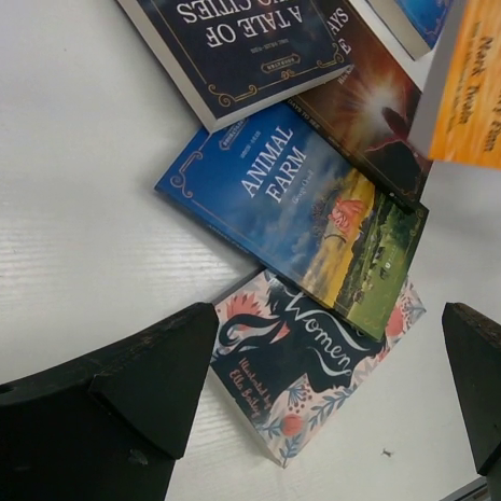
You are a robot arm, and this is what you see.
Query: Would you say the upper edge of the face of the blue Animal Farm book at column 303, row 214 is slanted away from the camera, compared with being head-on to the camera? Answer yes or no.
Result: yes
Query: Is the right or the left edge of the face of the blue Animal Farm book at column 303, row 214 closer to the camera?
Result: left
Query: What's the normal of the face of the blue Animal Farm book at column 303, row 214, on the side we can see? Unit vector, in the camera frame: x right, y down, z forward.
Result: [0.39, -0.20, -0.90]
